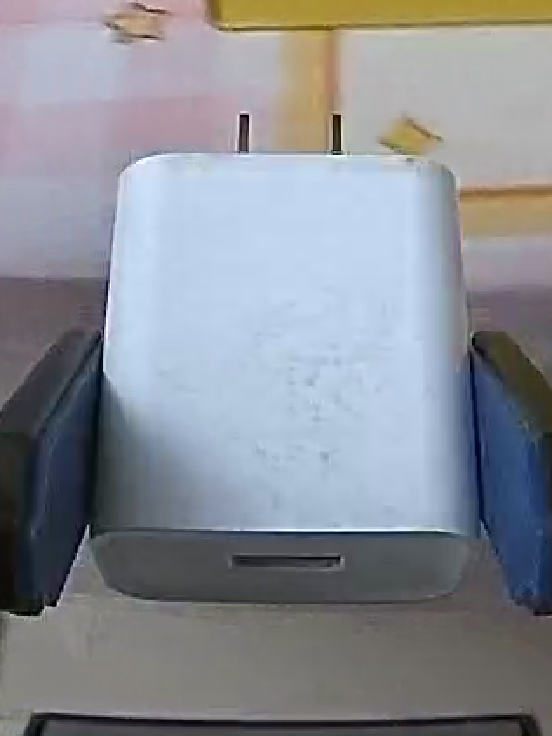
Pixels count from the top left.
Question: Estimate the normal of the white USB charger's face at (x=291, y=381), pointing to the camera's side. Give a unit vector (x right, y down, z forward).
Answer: x=-0.05, y=-0.40, z=-0.92

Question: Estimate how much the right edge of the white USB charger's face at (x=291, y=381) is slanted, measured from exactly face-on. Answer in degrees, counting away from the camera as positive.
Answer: -2

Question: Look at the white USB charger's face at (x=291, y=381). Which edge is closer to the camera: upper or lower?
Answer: Lower

